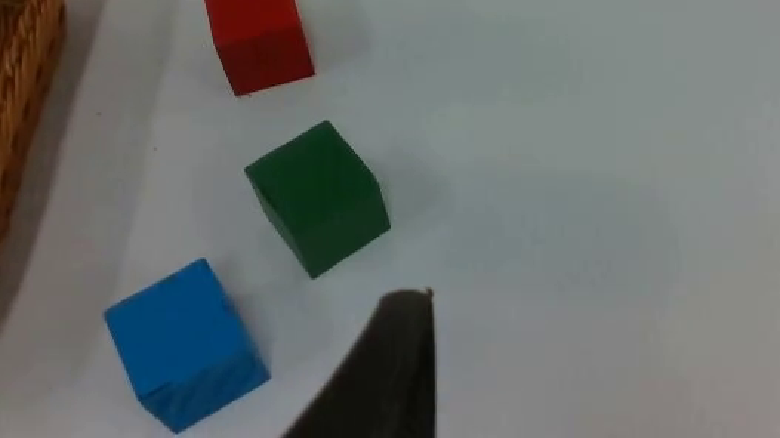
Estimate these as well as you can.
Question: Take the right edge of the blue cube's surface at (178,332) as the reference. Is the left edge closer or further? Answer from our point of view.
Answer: Further

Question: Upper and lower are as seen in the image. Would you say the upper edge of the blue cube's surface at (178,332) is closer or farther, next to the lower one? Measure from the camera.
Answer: Farther

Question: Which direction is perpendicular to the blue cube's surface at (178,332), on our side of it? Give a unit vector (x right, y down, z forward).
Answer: [-0.12, -0.49, -0.86]

